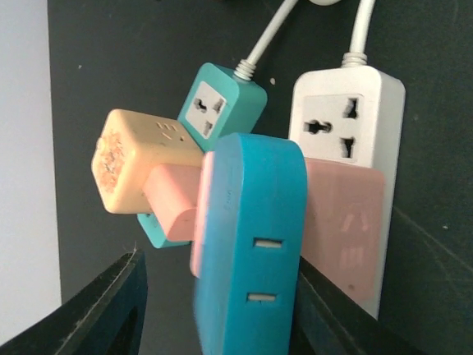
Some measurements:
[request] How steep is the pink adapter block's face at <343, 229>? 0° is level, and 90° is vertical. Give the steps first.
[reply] Normal (right, down, forward): (0.55, 0.12, -0.83)
Up: (-0.67, -0.01, -0.74)
Result: 76°
